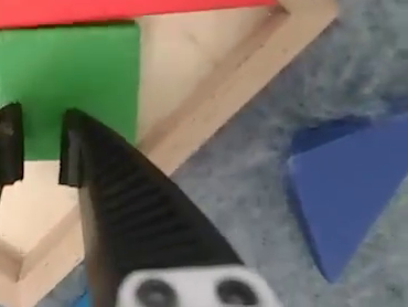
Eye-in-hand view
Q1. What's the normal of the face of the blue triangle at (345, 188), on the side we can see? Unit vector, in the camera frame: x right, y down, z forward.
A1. [0.31, 0.51, -0.80]

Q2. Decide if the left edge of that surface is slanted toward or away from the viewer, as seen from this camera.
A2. Toward

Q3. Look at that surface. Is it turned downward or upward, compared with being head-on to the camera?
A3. Down

